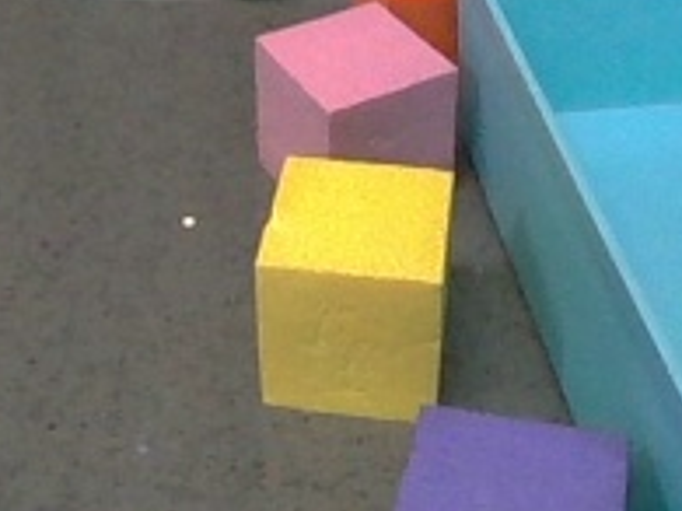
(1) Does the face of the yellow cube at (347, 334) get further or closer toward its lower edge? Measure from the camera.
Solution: further
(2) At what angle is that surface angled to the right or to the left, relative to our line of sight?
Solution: 12 deg left
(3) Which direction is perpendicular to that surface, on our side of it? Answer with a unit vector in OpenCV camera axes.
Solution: [-0.15, 0.68, -0.72]
